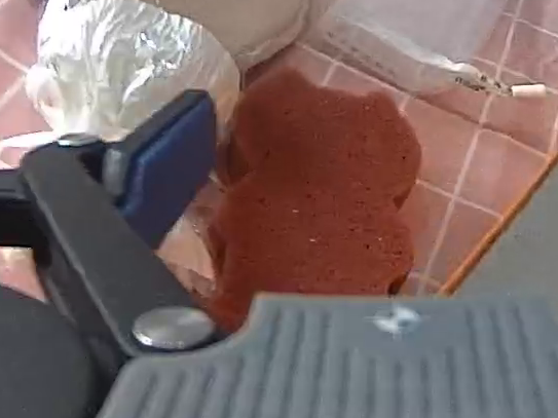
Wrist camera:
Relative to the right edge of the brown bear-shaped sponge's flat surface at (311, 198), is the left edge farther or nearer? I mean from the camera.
nearer

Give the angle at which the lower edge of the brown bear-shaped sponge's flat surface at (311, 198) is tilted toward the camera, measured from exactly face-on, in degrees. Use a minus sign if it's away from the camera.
32

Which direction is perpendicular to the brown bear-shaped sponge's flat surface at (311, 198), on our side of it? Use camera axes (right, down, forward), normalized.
x=0.18, y=-0.51, z=-0.84

